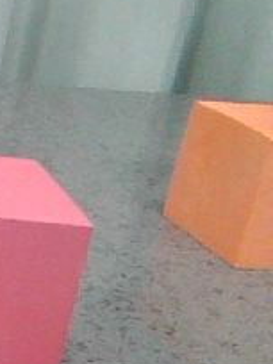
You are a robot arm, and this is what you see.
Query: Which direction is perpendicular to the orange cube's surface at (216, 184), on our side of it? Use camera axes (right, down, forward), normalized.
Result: (-0.85, -0.03, -0.53)
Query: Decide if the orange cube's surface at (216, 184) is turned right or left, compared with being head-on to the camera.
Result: Left.
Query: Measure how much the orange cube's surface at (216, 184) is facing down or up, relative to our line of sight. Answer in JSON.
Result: {"direction": "up", "degrees": 2}
